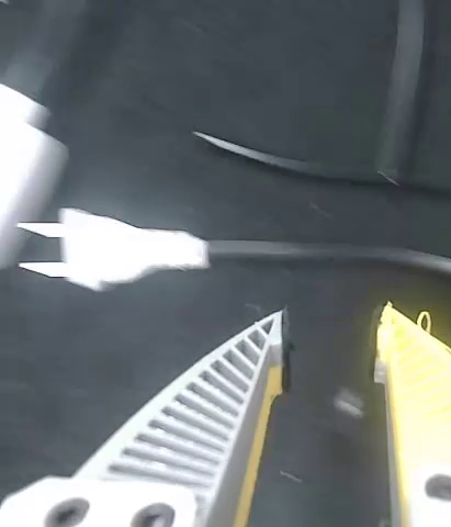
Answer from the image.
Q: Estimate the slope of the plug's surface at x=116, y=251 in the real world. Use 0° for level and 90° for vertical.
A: 2°
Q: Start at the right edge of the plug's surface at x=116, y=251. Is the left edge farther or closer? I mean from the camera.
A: Farther
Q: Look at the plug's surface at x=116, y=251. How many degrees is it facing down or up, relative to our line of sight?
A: 5° up
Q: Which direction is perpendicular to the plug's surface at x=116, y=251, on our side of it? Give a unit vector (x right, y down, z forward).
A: [-0.23, -0.06, -0.97]
